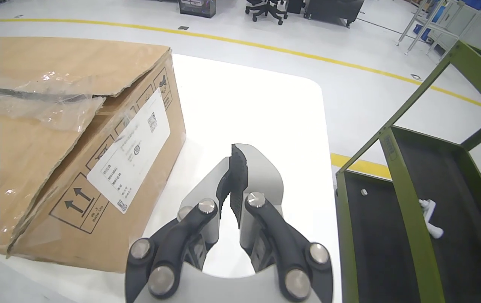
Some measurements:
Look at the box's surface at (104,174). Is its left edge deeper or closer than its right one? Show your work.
Normal (right, down, forward): [0.98, 0.18, -0.06]
Result: closer
